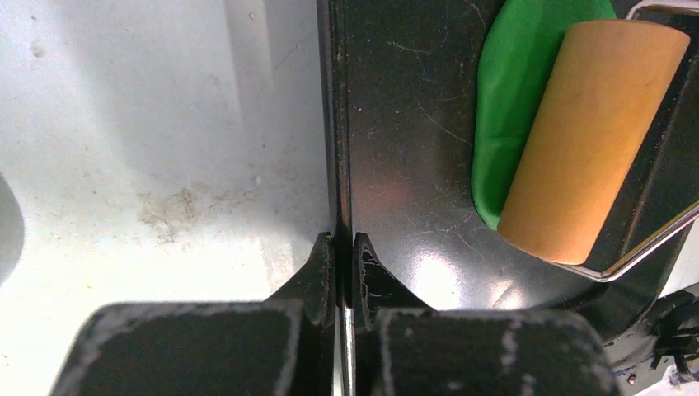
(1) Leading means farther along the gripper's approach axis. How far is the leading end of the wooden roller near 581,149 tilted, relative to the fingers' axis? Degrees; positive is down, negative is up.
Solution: -60
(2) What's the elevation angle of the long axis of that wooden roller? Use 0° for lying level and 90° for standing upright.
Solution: 0°
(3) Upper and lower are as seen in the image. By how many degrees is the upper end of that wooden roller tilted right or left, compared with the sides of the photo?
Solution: 24° right
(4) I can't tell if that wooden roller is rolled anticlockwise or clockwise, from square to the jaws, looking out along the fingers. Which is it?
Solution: clockwise
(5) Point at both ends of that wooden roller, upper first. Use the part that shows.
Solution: 638,21 and 535,256
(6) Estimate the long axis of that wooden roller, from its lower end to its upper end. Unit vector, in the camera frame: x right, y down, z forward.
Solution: x=0.20, y=-0.92, z=-0.34
